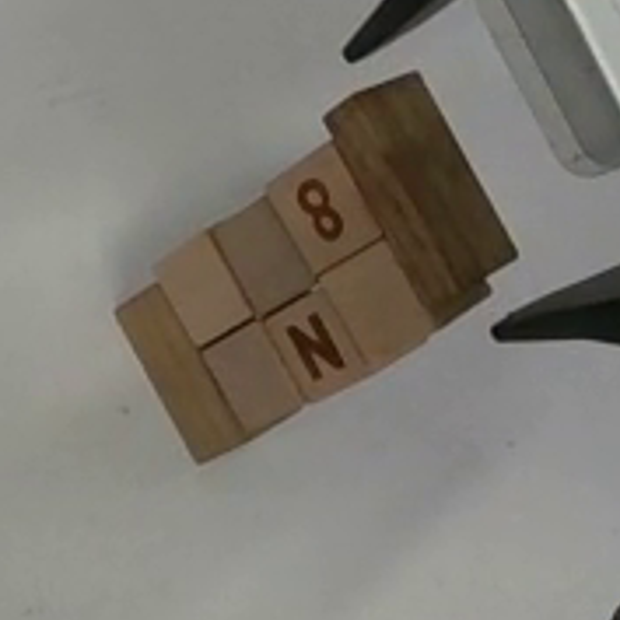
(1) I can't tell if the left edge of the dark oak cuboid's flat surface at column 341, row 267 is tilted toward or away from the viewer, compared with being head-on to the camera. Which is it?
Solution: Away
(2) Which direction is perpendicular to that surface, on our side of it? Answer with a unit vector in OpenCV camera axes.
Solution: x=-0.59, y=0.36, z=-0.72
